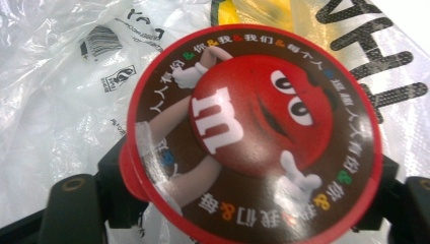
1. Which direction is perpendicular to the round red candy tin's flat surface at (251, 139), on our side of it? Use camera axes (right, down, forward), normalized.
[0.03, -0.42, -0.91]
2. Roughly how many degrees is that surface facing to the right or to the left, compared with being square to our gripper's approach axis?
To the right by 2 degrees.
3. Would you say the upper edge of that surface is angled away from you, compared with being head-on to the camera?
Yes.
